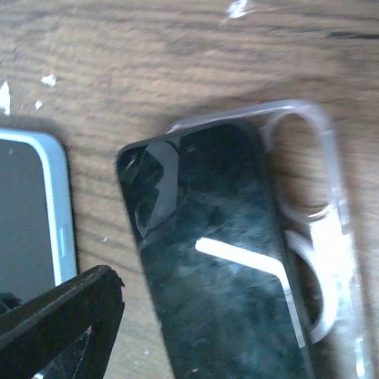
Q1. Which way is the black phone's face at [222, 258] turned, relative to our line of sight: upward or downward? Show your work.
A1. Normal (right, down, forward): [-0.58, 0.21, -0.78]
Result: Down.

